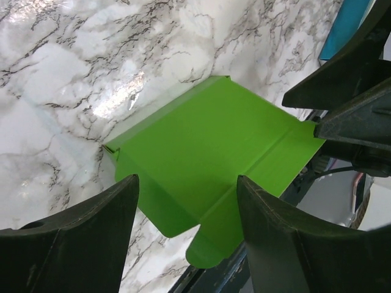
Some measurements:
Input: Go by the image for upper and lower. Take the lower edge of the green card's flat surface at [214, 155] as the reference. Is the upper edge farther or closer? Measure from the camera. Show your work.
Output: Normal (right, down, forward): x=0.05, y=-0.61, z=-0.79
Result: Farther.
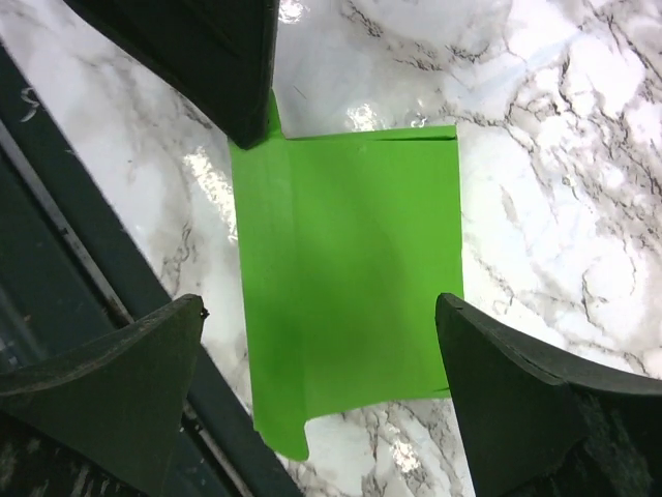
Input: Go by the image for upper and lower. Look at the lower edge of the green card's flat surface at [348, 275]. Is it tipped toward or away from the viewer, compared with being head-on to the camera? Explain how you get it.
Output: Normal (right, down, forward): x=0.28, y=0.15, z=-0.95
Result: Away.
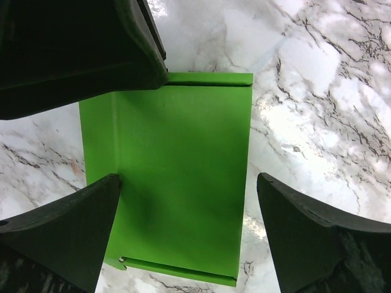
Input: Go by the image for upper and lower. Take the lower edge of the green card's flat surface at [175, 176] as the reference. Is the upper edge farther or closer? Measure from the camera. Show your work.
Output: Normal (right, down, forward): x=-0.15, y=0.20, z=-0.97
Result: Closer.
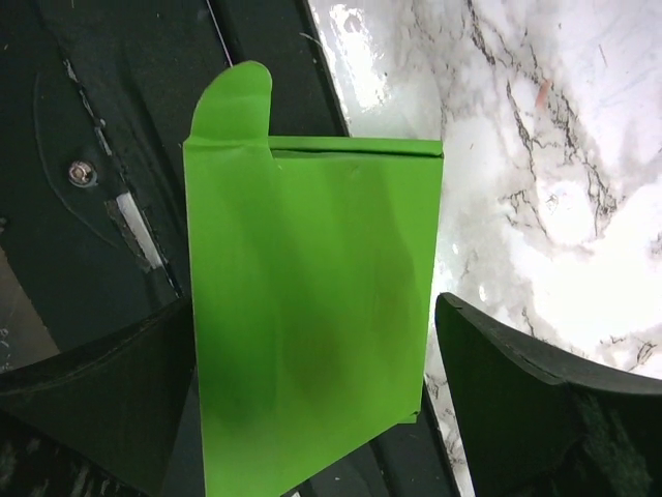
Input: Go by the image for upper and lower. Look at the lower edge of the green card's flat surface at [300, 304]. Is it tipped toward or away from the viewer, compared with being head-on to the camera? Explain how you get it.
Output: Normal (right, down, forward): x=0.61, y=0.22, z=-0.76
Result: Away.
